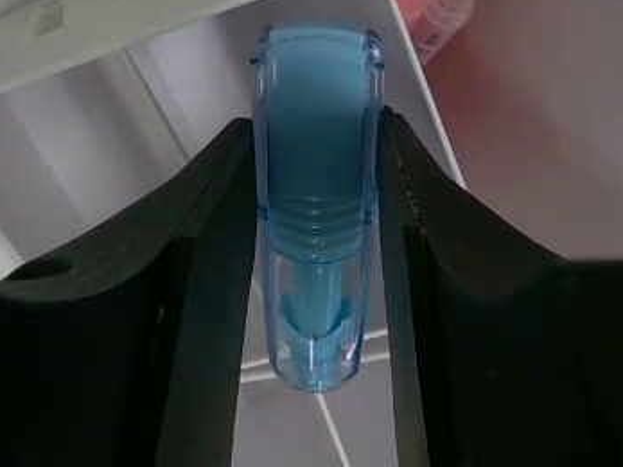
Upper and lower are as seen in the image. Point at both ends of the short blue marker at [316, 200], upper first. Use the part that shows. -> [312, 26] and [321, 392]
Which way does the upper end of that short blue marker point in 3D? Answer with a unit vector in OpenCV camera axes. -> x=-0.03, y=-0.88, z=-0.48
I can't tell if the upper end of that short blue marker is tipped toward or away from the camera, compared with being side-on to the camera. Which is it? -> toward the camera
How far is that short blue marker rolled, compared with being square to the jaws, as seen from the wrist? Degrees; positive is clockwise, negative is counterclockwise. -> 0
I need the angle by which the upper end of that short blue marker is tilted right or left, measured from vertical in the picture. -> left by 1°
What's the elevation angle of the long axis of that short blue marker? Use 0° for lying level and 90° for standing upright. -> 3°
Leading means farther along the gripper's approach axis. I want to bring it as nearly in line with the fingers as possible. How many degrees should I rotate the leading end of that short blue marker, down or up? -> turn it down by 54°
